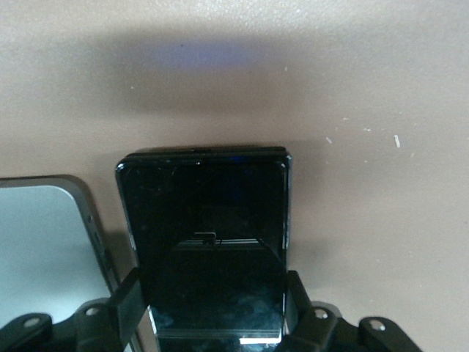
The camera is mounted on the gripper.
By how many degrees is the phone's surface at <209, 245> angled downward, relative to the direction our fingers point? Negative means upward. 16
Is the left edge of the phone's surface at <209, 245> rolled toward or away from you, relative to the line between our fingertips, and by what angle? away from me by 1°
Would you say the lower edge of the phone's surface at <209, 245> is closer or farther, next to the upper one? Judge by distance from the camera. farther
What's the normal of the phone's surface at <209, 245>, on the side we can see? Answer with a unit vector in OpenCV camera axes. x=-0.02, y=0.38, z=-0.93
